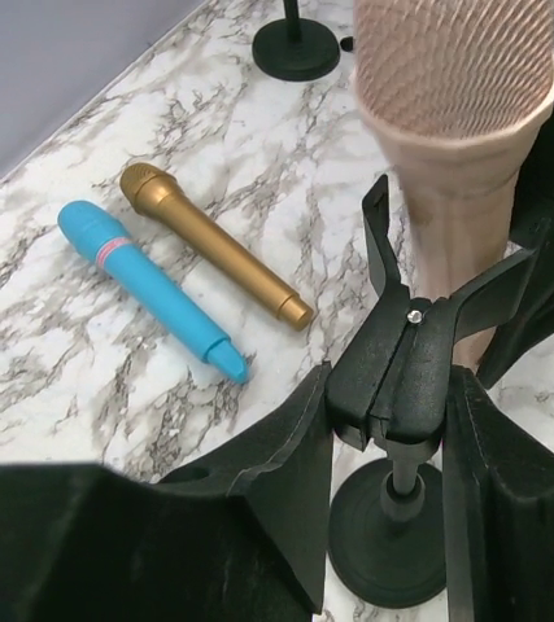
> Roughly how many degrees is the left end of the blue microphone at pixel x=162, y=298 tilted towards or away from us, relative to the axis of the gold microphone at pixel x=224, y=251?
0°
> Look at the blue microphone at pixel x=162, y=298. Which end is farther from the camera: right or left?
left
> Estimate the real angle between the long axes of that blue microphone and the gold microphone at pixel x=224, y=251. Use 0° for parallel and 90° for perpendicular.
1°
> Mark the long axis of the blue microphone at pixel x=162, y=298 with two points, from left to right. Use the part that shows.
x=63, y=207 and x=248, y=377
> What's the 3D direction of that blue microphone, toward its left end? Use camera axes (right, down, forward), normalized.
(-0.69, -0.62, 0.38)
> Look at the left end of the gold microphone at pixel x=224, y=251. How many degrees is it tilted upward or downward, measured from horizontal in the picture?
40° up
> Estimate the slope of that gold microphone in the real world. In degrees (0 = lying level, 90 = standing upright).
3°
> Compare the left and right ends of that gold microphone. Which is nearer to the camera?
right
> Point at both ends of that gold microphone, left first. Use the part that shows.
x=125, y=169 and x=309, y=322
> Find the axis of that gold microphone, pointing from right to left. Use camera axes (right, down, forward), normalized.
(-0.70, -0.61, 0.38)
